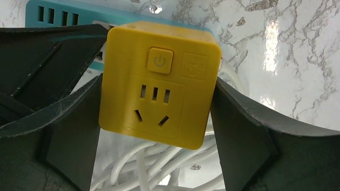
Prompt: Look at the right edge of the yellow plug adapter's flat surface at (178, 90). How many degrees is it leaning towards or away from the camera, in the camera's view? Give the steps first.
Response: Normal (right, down, forward): x=-0.06, y=0.28, z=-0.96
Result: towards the camera by 2 deg

